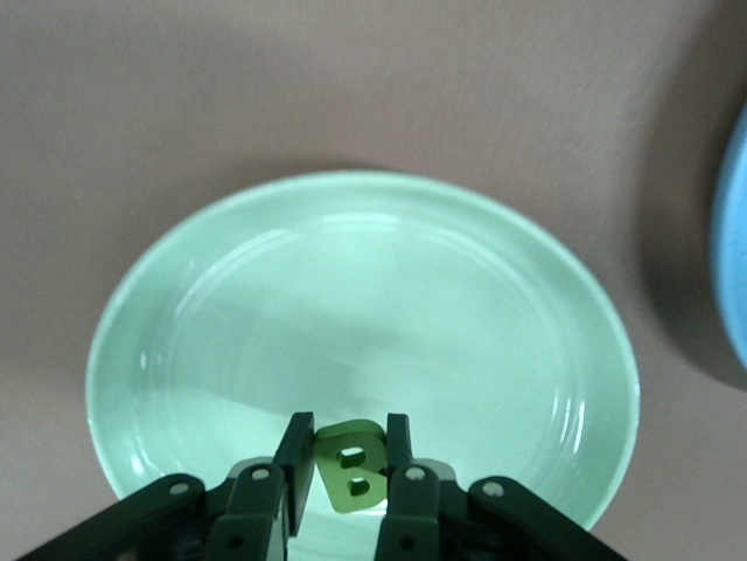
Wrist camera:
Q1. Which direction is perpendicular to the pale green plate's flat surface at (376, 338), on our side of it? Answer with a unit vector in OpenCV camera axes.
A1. x=-0.04, y=0.37, z=-0.93

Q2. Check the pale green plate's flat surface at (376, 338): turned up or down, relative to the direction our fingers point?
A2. Down

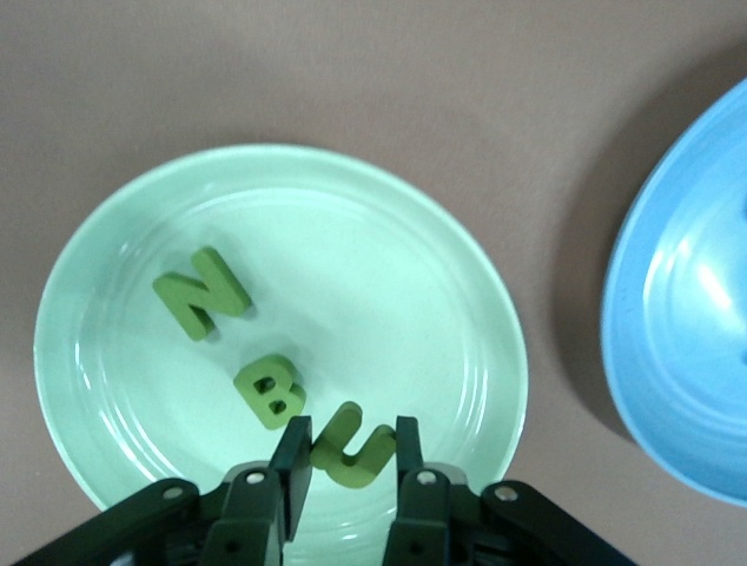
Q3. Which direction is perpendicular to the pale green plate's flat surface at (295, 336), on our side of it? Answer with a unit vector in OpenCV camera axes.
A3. x=-0.03, y=0.28, z=-0.96

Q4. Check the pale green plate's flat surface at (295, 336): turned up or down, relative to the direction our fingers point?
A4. Down

